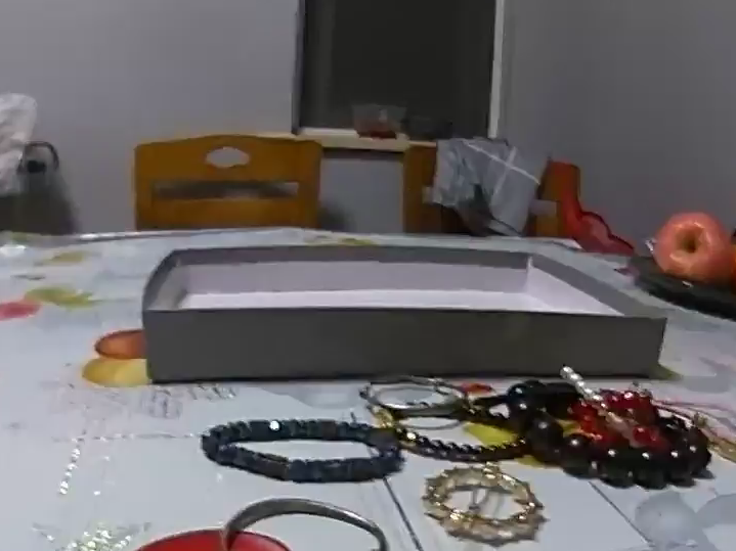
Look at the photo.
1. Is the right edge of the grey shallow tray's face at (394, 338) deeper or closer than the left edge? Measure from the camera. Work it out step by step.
Normal (right, down, forward): [0.20, 0.27, -0.94]
Result: deeper
